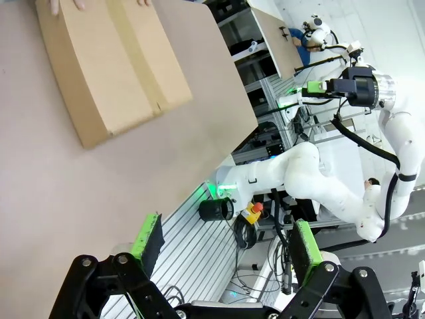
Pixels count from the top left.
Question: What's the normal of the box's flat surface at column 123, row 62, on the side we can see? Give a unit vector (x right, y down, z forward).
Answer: x=0.79, y=-0.18, z=-0.59

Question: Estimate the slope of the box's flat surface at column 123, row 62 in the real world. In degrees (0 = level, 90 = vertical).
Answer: 0 degrees

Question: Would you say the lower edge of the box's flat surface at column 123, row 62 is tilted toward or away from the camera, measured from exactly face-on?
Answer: Toward

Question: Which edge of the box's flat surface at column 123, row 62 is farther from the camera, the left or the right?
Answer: Right

